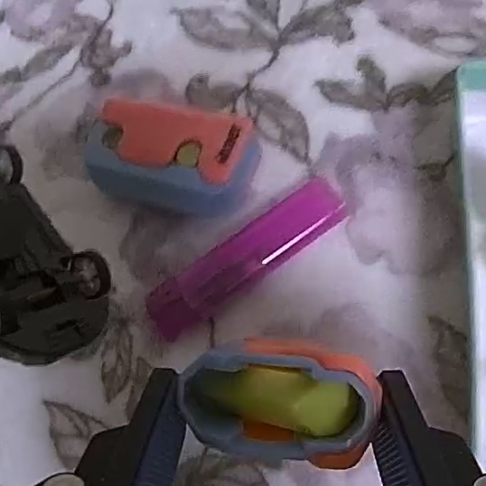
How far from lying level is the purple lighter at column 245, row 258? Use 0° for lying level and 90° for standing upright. 3°
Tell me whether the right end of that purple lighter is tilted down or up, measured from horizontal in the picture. Up
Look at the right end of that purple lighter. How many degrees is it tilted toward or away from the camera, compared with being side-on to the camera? Toward by 4°
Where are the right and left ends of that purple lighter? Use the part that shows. column 337, row 191 and column 152, row 325
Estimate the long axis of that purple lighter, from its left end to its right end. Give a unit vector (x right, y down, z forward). [0.81, -0.59, -0.05]
